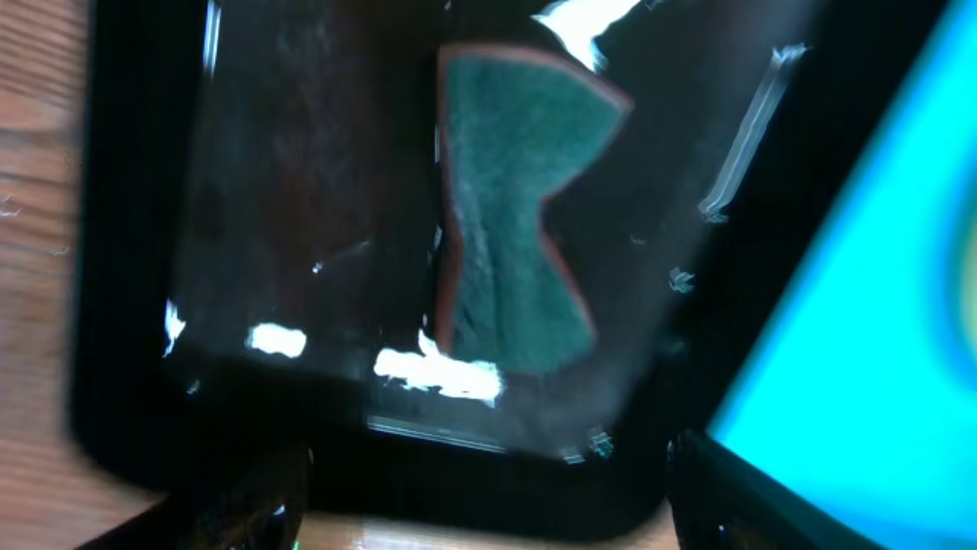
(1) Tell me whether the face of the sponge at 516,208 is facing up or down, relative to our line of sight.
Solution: Down
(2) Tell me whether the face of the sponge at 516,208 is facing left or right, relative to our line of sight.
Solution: Right
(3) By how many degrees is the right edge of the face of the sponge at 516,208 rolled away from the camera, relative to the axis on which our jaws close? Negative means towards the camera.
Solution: 6
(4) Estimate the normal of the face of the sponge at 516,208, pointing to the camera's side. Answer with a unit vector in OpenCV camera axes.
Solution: (0.10, 0.37, -0.92)
